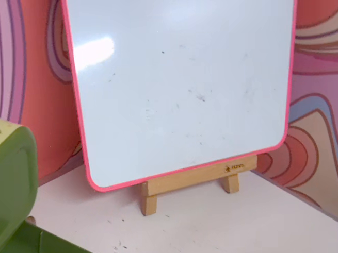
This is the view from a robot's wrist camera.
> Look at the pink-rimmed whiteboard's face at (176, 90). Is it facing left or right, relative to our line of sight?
Right.
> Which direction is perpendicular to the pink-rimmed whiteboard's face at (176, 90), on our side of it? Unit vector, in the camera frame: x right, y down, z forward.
x=0.53, y=-0.04, z=-0.84
